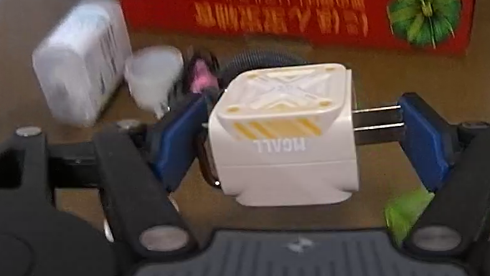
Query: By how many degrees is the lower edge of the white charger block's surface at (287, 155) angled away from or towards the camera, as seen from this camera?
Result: away by 26 degrees
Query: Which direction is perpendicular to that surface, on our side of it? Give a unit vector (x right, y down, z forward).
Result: (-0.17, 0.40, -0.90)
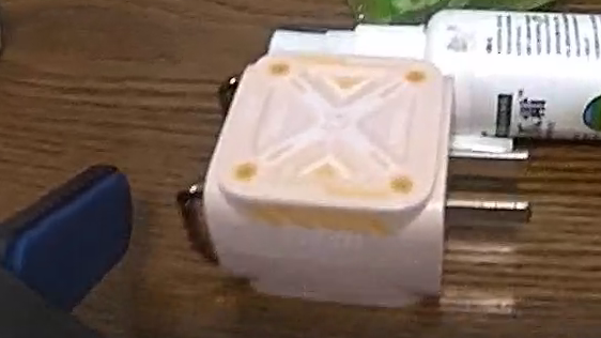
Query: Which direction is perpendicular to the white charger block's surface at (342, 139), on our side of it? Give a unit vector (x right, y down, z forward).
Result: (-0.11, -0.64, -0.76)
